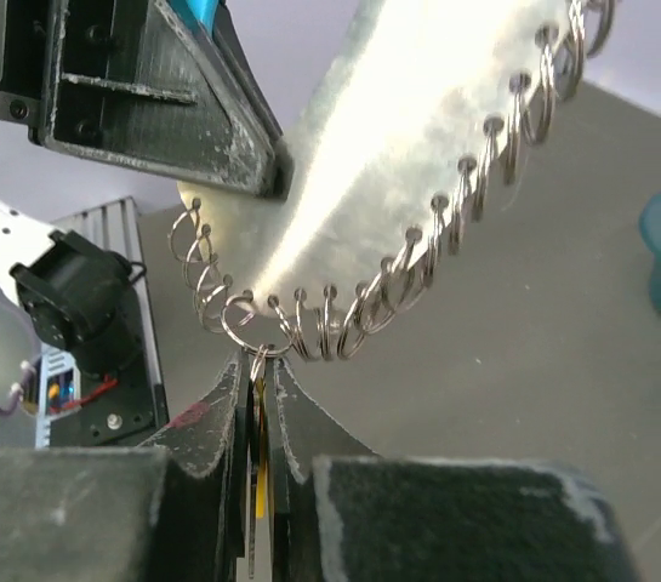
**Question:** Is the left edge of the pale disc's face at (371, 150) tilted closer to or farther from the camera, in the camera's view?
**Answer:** farther from the camera

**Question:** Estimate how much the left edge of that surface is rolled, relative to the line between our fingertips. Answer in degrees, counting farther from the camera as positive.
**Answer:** 25

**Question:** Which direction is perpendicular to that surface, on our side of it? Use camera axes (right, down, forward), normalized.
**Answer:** [-0.30, 0.17, -0.94]

